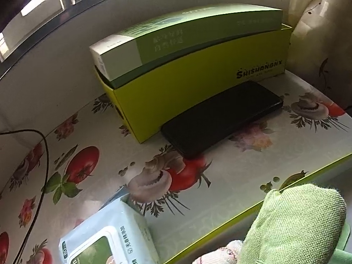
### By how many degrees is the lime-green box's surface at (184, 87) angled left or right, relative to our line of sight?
32° right

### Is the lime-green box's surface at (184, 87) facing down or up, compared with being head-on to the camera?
down

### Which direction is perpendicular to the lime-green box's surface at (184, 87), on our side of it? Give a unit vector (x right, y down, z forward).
x=0.48, y=0.53, z=-0.70

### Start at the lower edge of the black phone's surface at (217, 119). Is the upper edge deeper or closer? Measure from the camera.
deeper

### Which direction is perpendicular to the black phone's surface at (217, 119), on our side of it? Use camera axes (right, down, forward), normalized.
x=-0.26, y=-0.67, z=-0.69

